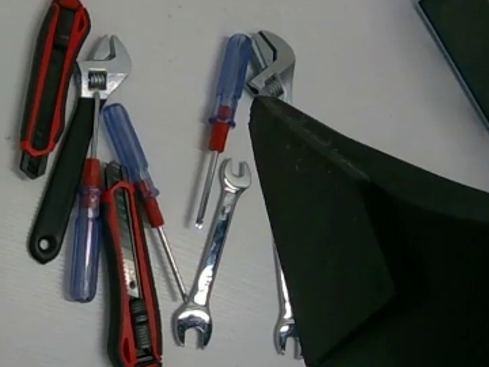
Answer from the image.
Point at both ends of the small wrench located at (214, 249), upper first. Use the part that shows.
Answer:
(239, 160) and (186, 346)
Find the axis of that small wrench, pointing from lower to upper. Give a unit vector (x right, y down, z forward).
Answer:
(0.27, -0.90, 0.34)
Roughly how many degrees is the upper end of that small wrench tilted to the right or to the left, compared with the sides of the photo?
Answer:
right by 16 degrees
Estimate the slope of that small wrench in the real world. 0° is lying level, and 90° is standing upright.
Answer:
1 degree
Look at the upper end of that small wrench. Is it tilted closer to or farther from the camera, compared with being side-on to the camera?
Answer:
farther
